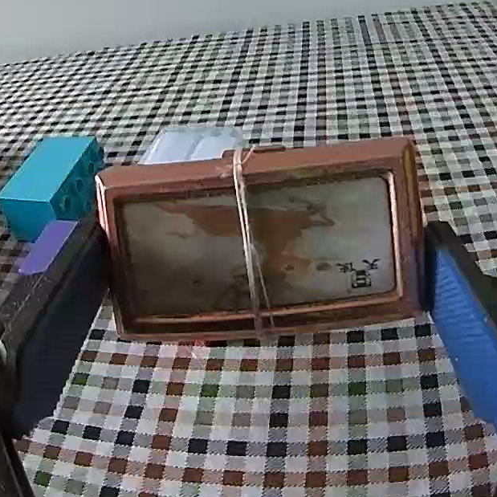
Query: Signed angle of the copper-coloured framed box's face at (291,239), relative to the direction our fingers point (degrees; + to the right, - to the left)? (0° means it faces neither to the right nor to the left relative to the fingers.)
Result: -5
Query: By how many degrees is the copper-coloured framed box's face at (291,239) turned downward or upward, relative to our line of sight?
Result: down by 12°
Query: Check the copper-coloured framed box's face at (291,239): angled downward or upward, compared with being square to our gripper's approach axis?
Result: up
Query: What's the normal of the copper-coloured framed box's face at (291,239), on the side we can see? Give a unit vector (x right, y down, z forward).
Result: (-0.11, 0.23, -0.97)
